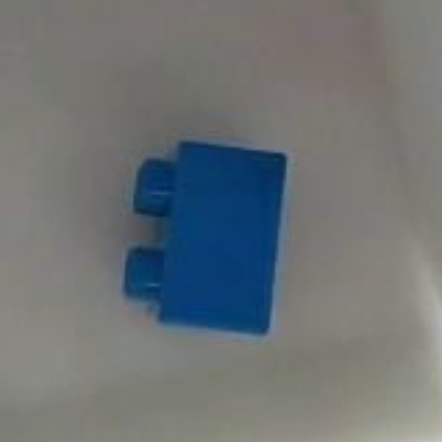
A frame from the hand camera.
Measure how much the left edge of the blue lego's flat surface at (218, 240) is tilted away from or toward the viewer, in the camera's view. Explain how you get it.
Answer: Normal (right, down, forward): [0.14, -0.03, -0.99]
Result: Toward by 8°.
